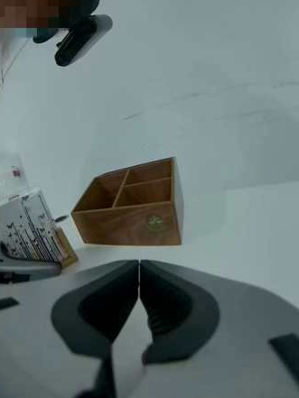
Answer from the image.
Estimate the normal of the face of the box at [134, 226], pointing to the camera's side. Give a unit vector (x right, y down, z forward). [-0.22, 0.44, -0.87]
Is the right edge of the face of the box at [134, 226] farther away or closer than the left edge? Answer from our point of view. Closer.
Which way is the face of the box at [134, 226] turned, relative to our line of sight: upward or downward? Down.
